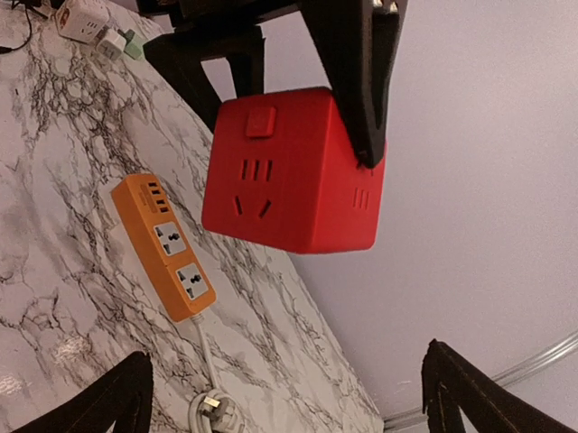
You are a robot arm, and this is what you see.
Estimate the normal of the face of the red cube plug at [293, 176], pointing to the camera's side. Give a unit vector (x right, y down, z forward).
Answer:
x=-0.52, y=-0.05, z=-0.85
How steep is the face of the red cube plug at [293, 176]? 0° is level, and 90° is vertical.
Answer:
83 deg
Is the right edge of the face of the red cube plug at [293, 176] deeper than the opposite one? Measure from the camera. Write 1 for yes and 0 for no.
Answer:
0
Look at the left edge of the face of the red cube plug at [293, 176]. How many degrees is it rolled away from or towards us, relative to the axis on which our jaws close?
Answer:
33 deg away
